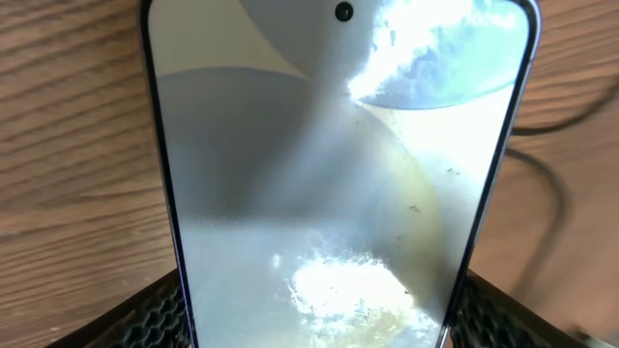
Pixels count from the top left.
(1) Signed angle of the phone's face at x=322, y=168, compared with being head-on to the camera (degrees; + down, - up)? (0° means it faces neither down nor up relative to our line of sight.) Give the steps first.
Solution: Normal (right, down, forward): x=0.00, y=0.35, z=-0.94
Result: 20
